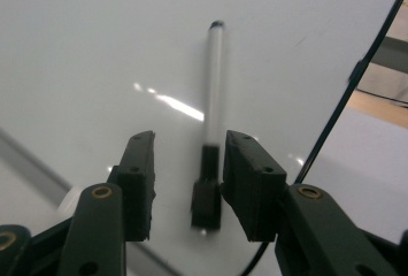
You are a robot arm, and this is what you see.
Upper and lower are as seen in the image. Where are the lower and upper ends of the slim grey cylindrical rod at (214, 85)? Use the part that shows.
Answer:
(210, 144) and (217, 21)
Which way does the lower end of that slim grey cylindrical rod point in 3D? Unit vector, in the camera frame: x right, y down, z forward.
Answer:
(-0.06, 0.98, -0.20)
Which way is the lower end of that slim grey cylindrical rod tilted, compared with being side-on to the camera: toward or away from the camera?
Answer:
Toward the camera.
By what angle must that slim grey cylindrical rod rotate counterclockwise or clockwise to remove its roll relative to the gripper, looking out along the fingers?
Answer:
Turn it 6 degrees counterclockwise.
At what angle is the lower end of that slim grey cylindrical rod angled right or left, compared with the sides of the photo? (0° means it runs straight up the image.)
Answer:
3 degrees left.
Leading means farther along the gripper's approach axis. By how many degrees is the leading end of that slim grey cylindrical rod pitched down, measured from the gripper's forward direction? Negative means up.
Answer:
-61
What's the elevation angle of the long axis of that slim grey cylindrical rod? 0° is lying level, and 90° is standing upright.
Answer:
34 degrees.
